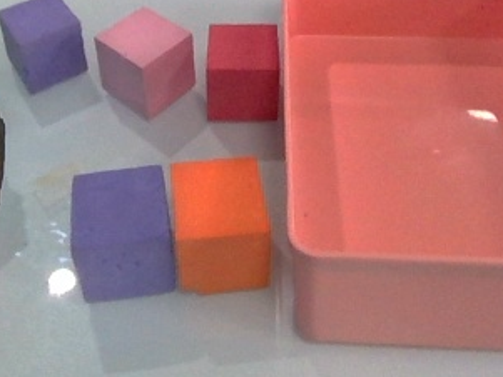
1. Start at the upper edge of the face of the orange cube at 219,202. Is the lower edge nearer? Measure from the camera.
yes
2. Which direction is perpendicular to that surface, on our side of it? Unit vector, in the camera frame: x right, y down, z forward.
(0.01, -0.60, -0.80)
